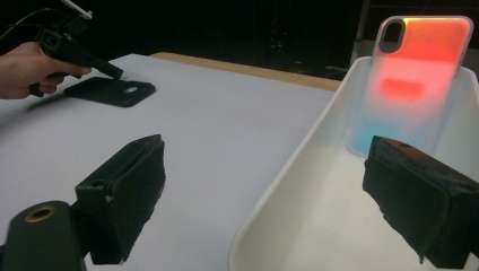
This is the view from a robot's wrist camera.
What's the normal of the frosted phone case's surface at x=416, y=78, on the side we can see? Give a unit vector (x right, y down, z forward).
(-0.43, 0.31, -0.85)
